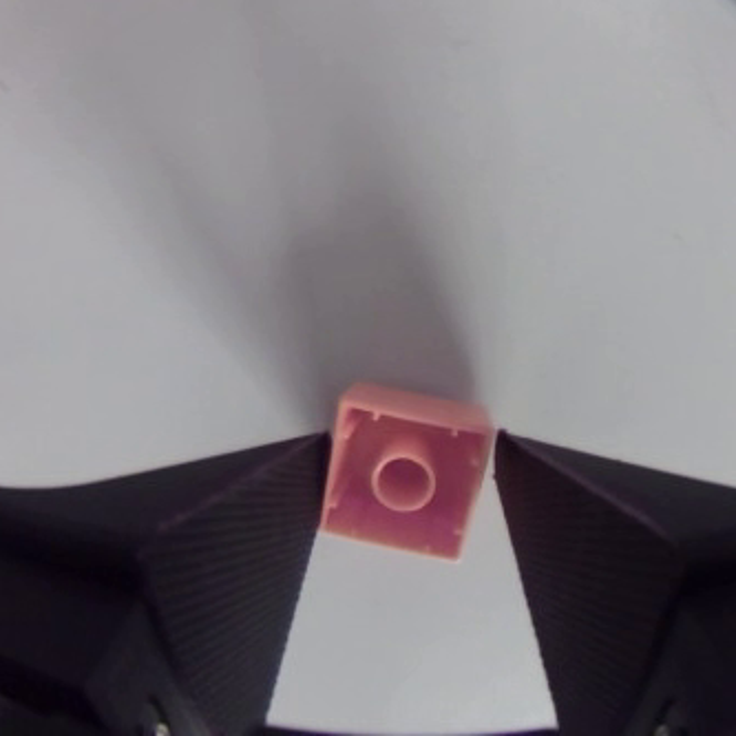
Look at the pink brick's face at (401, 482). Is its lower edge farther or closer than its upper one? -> Farther
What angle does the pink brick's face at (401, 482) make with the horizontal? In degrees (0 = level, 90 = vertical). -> 1 deg
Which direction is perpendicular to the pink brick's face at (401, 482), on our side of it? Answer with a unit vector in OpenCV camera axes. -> (-0.16, 0.15, -0.98)
